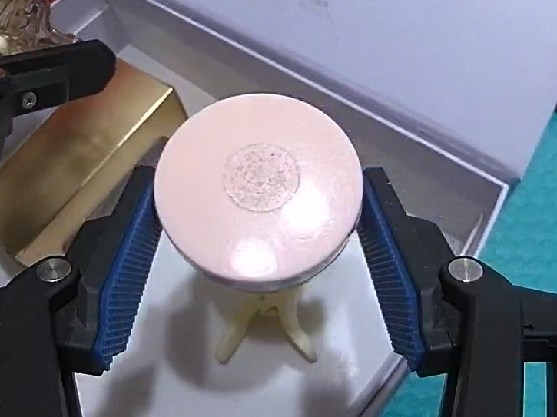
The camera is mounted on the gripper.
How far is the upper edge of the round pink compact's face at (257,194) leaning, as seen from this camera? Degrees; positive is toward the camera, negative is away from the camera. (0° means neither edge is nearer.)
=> -19
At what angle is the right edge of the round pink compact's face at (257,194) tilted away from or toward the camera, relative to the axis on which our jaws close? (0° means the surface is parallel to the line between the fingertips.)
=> 2° toward.
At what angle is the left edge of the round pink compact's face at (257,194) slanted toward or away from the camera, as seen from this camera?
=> 3° away.
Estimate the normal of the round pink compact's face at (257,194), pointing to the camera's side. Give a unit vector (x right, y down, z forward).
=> x=-0.01, y=-0.30, z=-0.96
